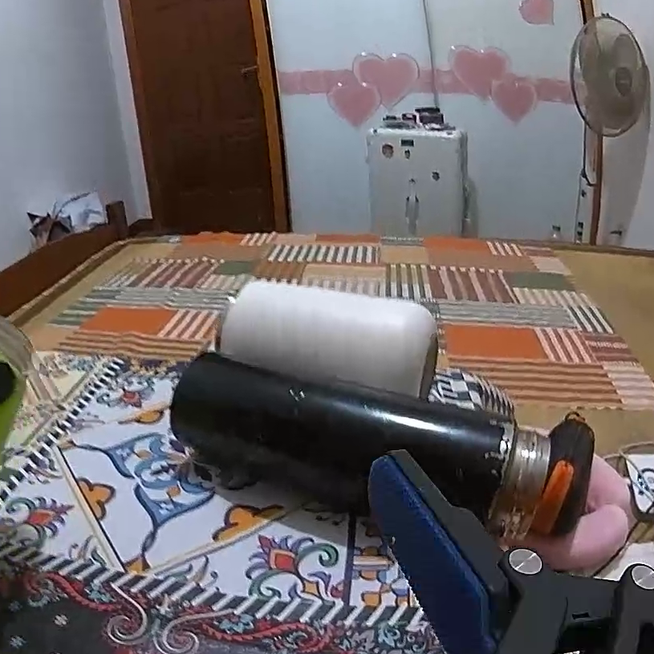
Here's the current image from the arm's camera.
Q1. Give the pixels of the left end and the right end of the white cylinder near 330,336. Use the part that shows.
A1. 222,317 and 437,355

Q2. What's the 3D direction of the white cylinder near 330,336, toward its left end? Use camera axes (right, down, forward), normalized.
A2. [-0.94, -0.16, 0.30]

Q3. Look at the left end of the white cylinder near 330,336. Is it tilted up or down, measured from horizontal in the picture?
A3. Up.

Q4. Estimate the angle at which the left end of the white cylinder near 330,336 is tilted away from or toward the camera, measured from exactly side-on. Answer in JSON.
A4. {"direction": "away", "degrees": 18}

